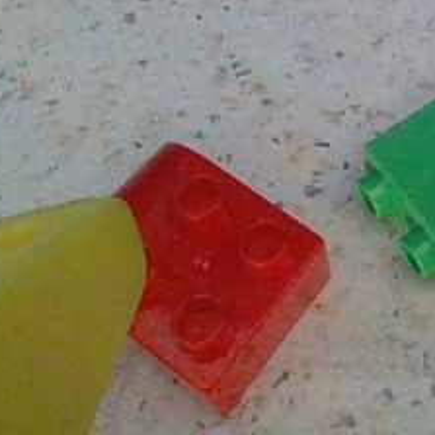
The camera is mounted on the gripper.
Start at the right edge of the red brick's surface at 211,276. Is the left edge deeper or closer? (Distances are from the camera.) Deeper.
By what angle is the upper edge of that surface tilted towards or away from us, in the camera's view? Away by 19 degrees.
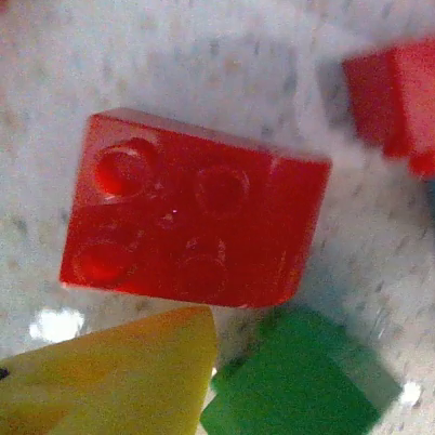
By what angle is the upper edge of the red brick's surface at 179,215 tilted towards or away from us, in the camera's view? Towards by 16 degrees.
